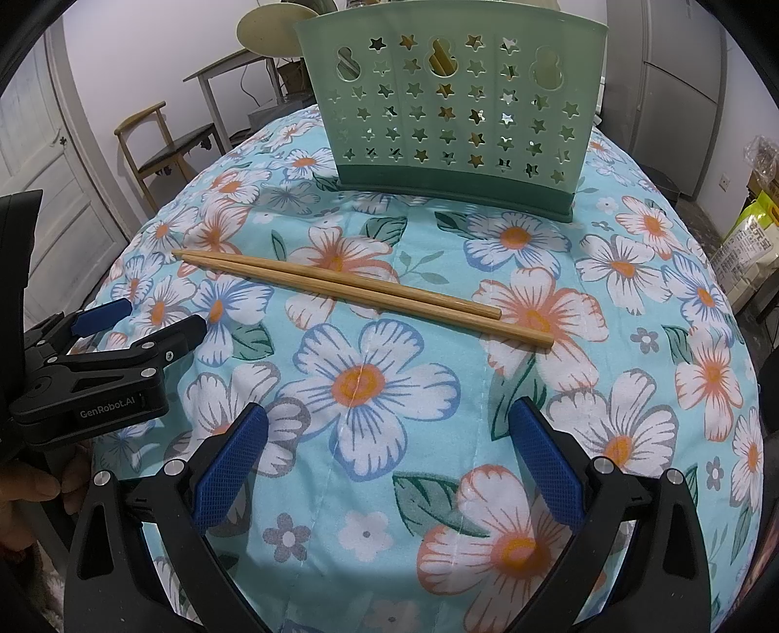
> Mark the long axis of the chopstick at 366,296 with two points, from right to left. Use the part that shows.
553,343 and 179,256
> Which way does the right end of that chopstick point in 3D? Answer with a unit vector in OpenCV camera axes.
x=0.93, y=0.23, z=-0.27
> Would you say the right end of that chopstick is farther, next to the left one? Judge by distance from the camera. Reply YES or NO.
NO
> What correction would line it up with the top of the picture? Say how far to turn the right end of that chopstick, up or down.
turn it 13 degrees up
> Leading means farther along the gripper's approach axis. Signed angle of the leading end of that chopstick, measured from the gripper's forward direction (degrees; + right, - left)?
-70
